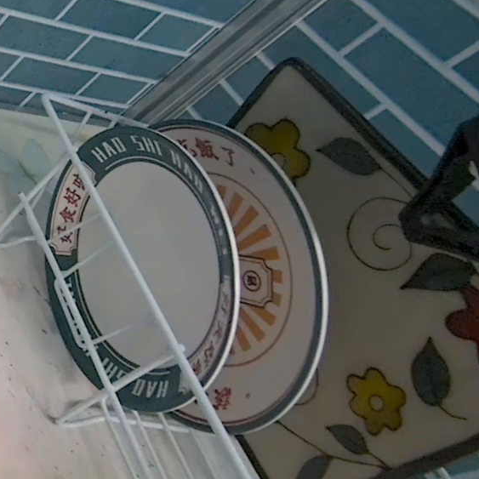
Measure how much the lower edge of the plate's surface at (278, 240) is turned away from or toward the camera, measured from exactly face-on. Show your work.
Normal (right, down, forward): (-0.65, 0.08, -0.76)
Result: 6 deg away from the camera
